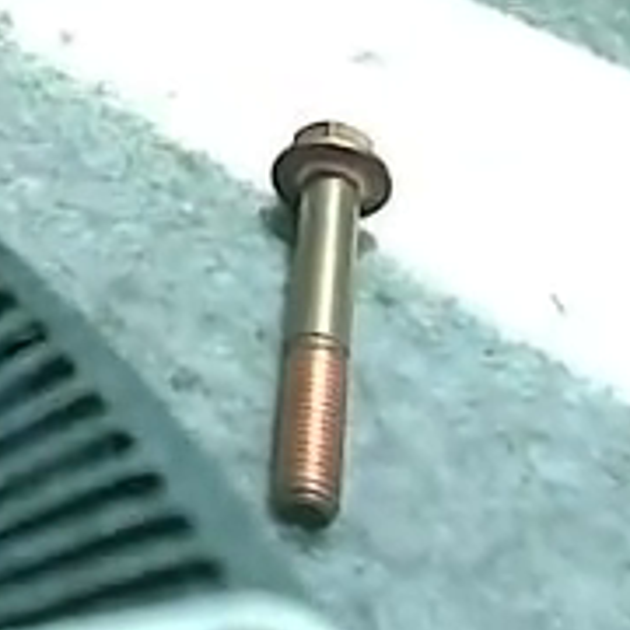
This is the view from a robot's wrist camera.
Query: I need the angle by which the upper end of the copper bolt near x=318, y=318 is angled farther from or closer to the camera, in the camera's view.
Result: farther from the camera by 38°
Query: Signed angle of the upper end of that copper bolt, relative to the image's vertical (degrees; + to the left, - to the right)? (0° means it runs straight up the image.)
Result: -4
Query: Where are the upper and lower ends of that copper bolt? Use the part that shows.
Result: x=332, y=122 and x=303, y=524
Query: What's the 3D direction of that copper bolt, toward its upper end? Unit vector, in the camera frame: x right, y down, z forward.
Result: (0.10, -0.79, 0.61)
